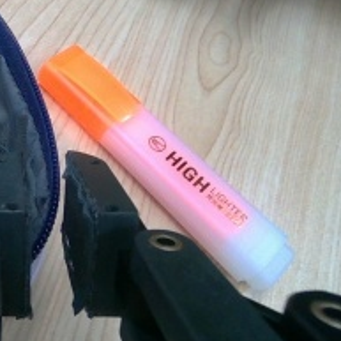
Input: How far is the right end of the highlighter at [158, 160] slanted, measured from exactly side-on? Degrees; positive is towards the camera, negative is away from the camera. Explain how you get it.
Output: Ends: right [277, 280]; left [52, 55]
Axis, left to right (right, down, forward): (0.69, 0.73, 0.01)
Result: 2
